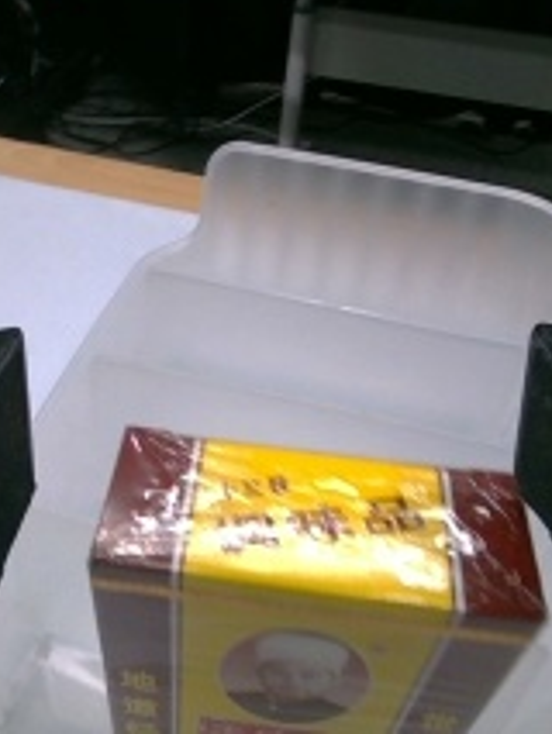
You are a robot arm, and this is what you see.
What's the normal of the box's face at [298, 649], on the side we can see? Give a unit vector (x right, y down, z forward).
[-0.07, 0.69, -0.72]

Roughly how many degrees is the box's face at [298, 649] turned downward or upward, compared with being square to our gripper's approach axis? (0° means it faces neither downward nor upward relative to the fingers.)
23 degrees down

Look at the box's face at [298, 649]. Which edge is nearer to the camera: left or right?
Right

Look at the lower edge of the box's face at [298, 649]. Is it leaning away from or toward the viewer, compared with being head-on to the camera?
Away

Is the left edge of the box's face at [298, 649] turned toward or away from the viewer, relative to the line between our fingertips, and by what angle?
8 degrees away

